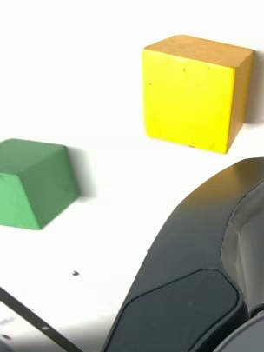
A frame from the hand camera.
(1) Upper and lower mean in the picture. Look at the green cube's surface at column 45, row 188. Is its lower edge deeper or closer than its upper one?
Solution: deeper
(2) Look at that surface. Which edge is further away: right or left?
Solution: the right edge
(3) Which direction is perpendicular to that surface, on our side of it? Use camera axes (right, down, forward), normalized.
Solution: (0.88, 0.10, -0.46)
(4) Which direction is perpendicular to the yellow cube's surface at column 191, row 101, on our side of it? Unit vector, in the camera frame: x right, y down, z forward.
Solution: (-0.45, 0.49, -0.75)
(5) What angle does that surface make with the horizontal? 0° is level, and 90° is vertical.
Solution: 1 degree
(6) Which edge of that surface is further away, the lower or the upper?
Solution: the lower edge
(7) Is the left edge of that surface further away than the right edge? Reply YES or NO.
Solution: YES
